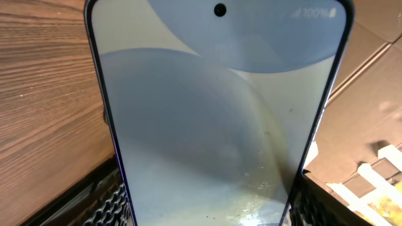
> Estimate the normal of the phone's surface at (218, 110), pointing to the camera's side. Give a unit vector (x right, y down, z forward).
x=-0.03, y=0.46, z=-0.89
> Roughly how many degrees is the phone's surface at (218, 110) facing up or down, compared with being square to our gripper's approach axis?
Down by 1 deg.
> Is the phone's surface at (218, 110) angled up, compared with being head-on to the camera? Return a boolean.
False
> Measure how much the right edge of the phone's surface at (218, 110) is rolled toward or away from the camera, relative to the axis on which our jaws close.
Toward by 1 deg.
